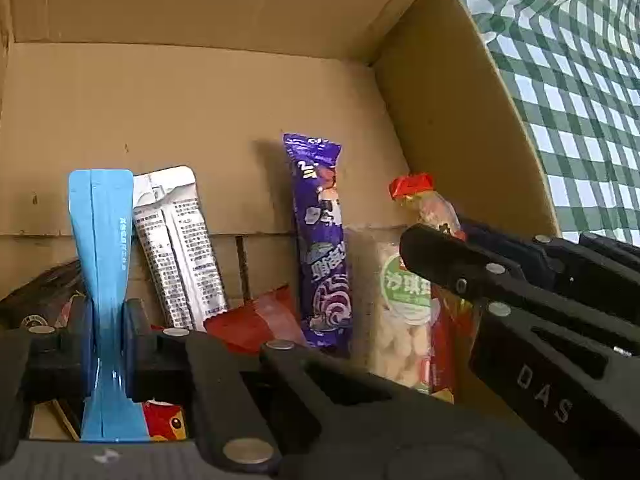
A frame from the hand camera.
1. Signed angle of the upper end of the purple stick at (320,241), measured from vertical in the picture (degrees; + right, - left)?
-5
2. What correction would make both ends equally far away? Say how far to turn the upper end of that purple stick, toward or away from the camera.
Turn it toward the camera by 10°.
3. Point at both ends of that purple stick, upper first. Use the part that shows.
(306,130) and (327,353)
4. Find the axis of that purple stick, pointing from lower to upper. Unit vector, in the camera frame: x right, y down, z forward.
[-0.11, -0.98, 0.17]
